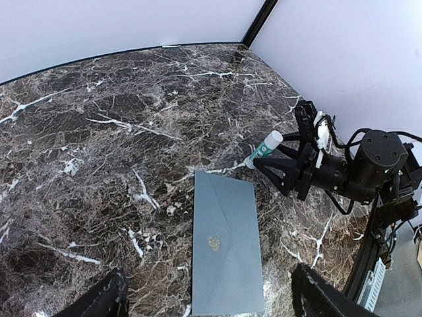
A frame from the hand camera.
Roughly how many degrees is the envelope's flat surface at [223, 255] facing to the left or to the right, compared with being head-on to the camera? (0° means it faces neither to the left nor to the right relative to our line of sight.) 26 degrees right.
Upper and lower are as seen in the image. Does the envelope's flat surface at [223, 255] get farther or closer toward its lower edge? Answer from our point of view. Closer.
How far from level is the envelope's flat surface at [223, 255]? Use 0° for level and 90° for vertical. 1 degree.
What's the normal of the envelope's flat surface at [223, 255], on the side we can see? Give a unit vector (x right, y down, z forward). x=0.38, y=-0.55, z=-0.75
